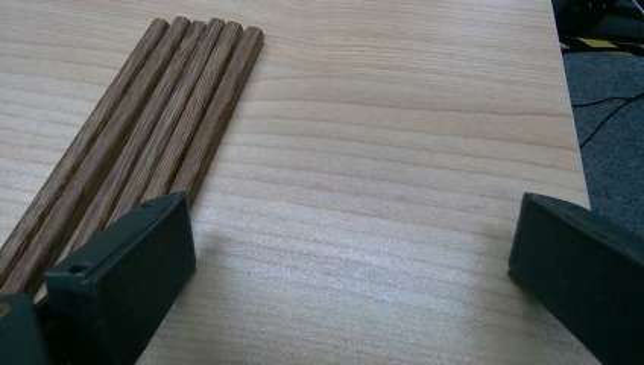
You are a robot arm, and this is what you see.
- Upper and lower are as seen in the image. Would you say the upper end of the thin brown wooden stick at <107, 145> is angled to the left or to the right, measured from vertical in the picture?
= right
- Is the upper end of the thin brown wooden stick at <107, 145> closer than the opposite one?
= no
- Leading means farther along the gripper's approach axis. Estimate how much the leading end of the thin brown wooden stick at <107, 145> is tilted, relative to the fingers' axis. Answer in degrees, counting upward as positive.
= 47
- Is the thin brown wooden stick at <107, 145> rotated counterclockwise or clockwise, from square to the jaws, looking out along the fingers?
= CW
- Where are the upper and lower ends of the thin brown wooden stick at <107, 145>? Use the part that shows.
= <184, 18> and <16, 295>
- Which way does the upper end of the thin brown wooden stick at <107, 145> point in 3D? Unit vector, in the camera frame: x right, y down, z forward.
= x=0.24, y=-0.88, z=0.41
